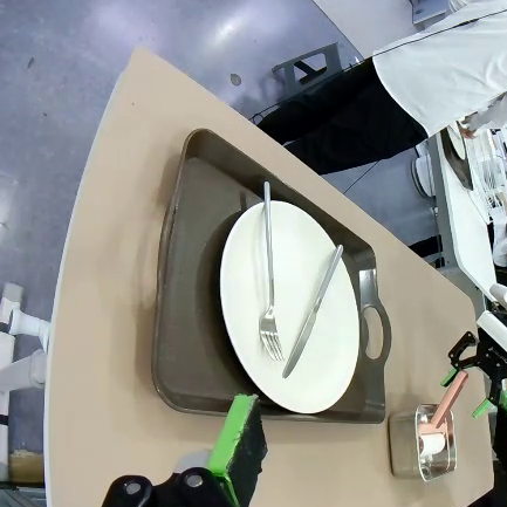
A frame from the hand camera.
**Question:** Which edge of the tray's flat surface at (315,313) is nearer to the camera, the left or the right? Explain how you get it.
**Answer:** Normal (right, down, forward): [0.65, -0.28, -0.71]
Result: The left edge

